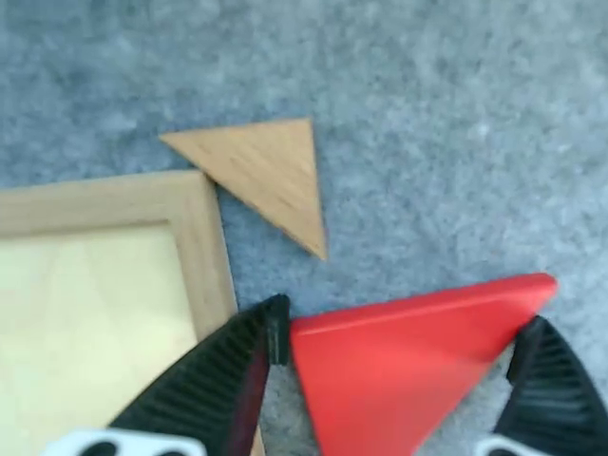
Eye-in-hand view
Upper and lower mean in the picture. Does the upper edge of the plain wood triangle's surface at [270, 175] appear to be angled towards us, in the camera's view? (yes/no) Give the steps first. Normal (right, down, forward): [-0.04, 0.30, -0.95]
Result: yes
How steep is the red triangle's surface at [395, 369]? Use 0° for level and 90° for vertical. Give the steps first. Normal (right, down, forward): [-0.05, 0.37, -0.93]
Up: [-0.08, 0.30, -0.95]
Result: 5°
